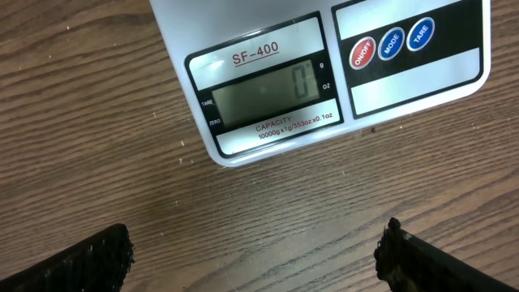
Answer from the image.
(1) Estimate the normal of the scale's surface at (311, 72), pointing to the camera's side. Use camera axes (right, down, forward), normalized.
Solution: x=0.03, y=0.32, z=-0.95
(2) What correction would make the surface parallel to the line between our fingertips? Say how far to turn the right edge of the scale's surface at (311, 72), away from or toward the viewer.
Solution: turn it toward the viewer by 2 degrees
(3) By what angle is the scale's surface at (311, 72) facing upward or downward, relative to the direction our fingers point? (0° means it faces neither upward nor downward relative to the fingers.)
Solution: up by 7 degrees
